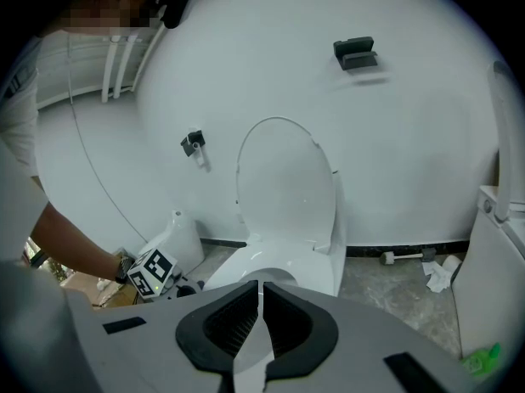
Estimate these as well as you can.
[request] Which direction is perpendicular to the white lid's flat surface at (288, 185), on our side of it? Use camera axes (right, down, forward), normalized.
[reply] x=-0.55, y=0.15, z=-0.82
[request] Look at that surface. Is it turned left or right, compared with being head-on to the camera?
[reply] Left.
